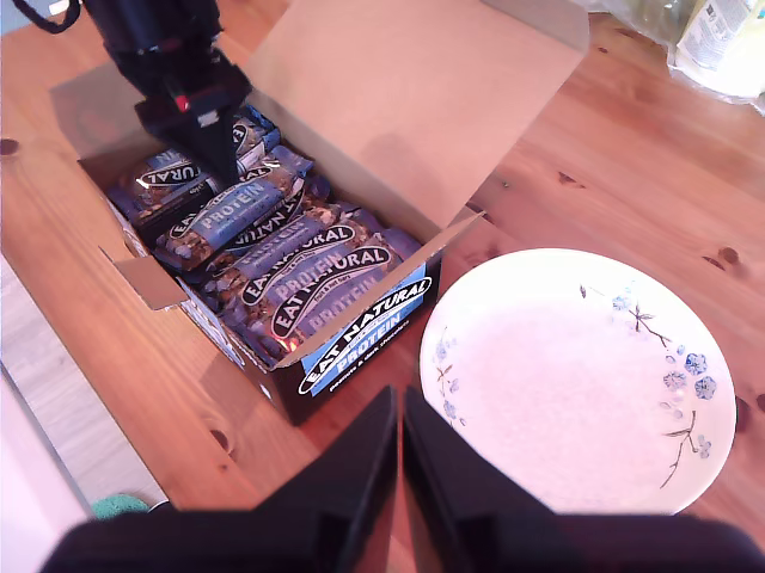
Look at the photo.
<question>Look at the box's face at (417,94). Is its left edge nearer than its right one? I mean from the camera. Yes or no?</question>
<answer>no</answer>
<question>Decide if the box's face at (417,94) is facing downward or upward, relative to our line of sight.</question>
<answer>up</answer>
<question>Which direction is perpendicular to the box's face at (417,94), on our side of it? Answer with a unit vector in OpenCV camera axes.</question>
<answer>(-0.38, -0.18, -0.91)</answer>
